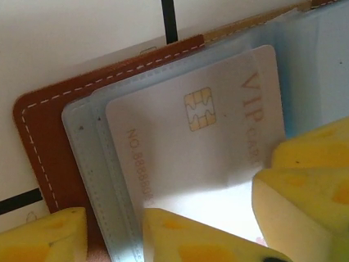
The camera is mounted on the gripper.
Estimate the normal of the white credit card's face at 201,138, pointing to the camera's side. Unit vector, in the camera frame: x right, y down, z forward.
[0.50, 0.28, -0.82]
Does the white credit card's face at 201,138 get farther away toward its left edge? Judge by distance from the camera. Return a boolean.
false
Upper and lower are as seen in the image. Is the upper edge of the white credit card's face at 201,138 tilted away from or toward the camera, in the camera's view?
toward the camera
